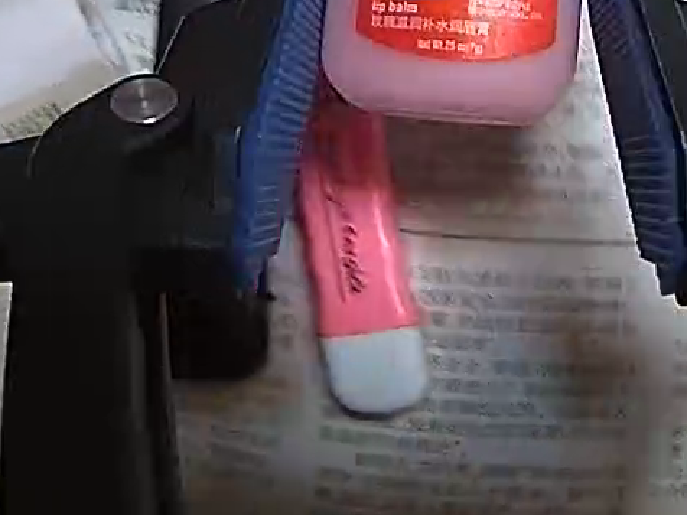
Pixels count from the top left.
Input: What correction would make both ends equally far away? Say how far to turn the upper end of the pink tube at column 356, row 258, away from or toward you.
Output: turn it toward me by 1 degree
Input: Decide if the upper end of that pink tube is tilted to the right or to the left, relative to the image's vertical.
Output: to the left
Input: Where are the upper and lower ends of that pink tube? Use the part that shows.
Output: column 334, row 93 and column 383, row 419
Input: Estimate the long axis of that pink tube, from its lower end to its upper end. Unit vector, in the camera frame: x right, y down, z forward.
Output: x=-0.12, y=-0.99, z=0.01
